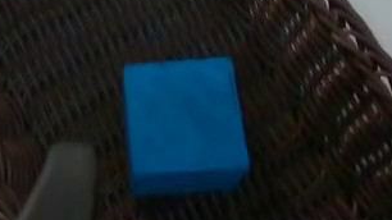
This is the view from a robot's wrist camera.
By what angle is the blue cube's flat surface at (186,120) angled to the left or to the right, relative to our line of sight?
to the right by 6°
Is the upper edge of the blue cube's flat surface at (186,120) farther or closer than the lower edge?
farther
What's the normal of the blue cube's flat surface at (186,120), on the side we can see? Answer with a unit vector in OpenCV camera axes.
x=0.11, y=-0.29, z=-0.95
